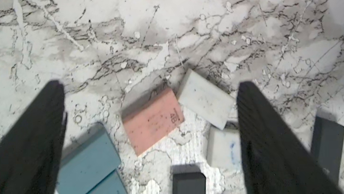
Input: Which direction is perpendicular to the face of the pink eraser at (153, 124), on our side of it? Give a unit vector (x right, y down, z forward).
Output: x=0.31, y=0.30, z=-0.90
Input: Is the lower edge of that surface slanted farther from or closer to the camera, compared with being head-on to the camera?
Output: Farther
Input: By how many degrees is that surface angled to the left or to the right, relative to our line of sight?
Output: Right by 16°
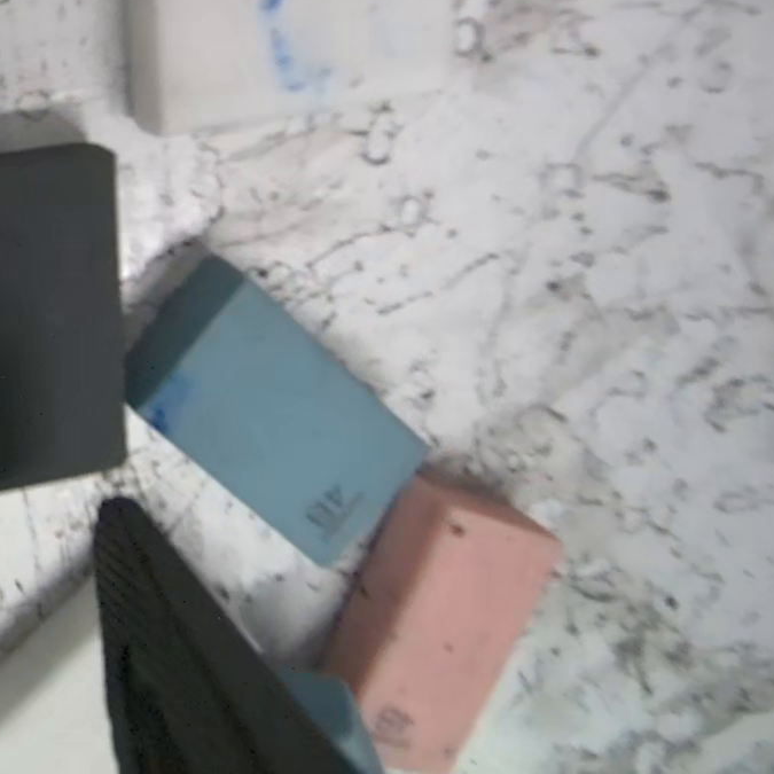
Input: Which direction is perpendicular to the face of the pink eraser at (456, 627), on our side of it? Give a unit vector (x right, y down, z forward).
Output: x=0.61, y=0.43, z=-0.67
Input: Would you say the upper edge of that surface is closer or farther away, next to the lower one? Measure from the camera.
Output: Closer
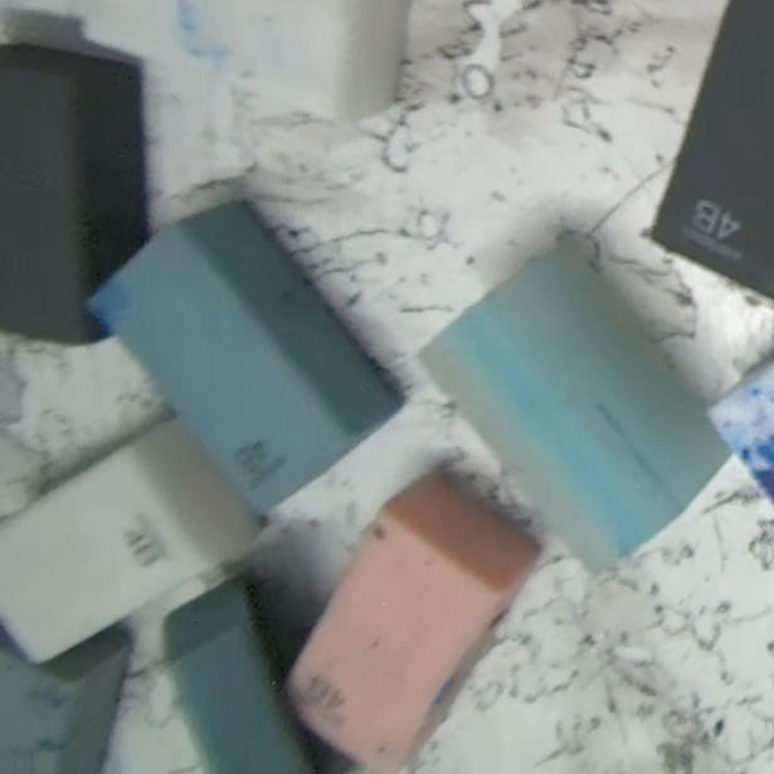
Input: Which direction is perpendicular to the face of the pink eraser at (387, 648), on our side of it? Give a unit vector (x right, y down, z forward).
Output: x=-0.67, y=0.42, z=-0.61
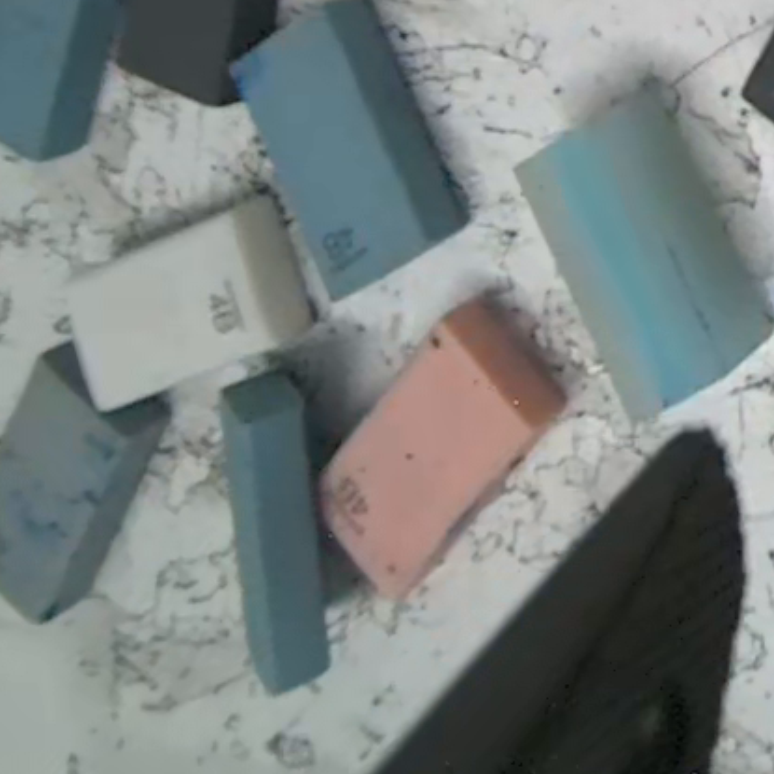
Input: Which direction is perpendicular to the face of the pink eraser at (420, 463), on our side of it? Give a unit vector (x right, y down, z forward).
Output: x=-0.66, y=0.34, z=-0.67
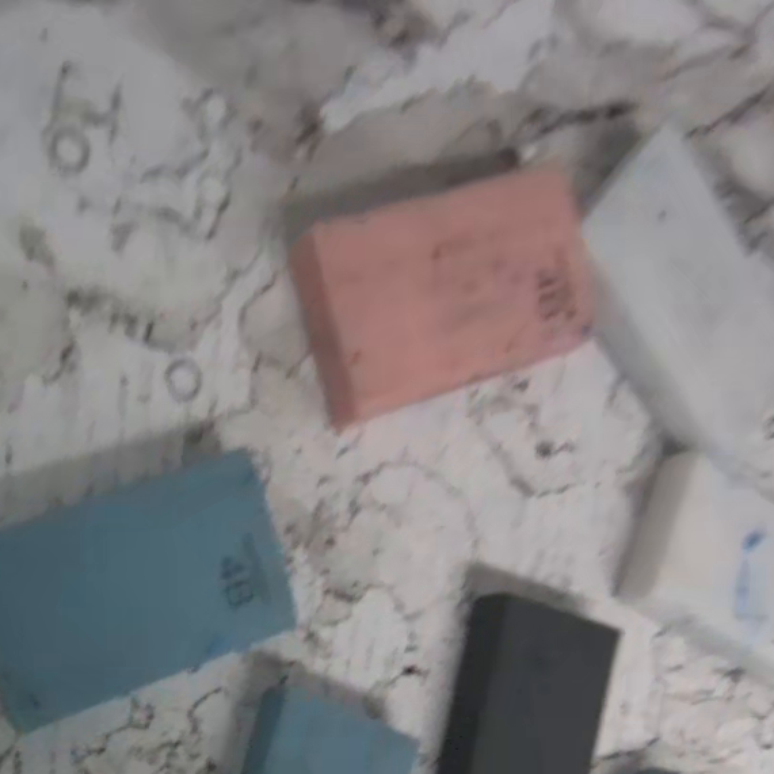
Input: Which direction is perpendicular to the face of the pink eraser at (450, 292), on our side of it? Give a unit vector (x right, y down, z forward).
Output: x=0.47, y=-0.24, z=-0.85
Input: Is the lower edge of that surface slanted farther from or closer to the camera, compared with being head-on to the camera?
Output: Closer
